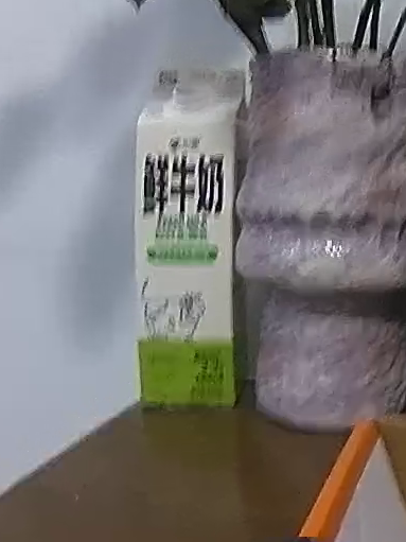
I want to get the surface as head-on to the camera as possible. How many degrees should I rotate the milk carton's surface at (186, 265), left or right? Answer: turn it right by 14 degrees
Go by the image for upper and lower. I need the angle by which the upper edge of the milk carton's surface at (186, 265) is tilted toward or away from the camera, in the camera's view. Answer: toward by 8 degrees
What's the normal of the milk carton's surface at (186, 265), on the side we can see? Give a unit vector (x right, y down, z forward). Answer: [-0.21, 0.14, -0.97]
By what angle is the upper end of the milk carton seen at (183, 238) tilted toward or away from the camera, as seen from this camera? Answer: toward by 6 degrees
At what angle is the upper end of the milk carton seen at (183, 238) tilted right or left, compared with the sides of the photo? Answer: right by 1 degree
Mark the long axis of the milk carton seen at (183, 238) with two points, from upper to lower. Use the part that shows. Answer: (191, 70) and (187, 407)
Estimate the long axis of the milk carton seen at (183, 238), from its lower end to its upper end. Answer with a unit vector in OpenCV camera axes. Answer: [-0.01, -0.99, -0.14]
